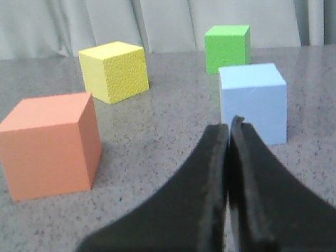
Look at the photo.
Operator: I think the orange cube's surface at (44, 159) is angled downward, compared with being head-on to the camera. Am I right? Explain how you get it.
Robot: Normal (right, down, forward): [0.05, 0.47, -0.88]
Result: Yes
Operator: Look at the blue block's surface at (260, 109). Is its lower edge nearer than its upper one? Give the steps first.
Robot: Normal (right, down, forward): [-0.08, 0.48, -0.87]
Result: No
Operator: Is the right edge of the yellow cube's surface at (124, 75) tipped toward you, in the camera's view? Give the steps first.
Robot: Normal (right, down, forward): [0.62, 0.31, -0.72]
Result: No
